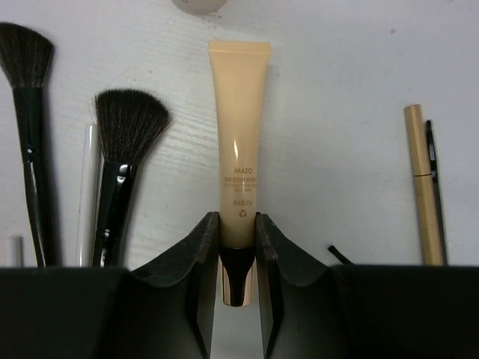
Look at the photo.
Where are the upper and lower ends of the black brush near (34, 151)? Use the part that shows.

(19, 25) and (47, 267)

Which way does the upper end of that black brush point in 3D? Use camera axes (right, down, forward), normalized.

(-0.09, -1.00, -0.03)

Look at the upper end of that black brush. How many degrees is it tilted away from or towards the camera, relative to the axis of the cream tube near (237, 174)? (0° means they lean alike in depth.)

2° away

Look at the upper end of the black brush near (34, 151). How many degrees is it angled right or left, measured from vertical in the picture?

6° left

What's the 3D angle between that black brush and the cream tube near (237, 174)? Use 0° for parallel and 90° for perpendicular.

6°

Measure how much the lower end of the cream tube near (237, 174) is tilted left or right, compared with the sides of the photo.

1° left

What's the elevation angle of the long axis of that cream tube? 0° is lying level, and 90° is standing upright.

2°

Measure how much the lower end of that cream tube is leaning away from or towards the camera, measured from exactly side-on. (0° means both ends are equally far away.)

1° towards

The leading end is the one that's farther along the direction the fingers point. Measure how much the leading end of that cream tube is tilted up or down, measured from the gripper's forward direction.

41° up

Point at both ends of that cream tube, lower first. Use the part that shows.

(236, 306) and (238, 41)

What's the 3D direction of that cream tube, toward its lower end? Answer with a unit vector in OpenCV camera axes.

(-0.01, 1.00, -0.01)

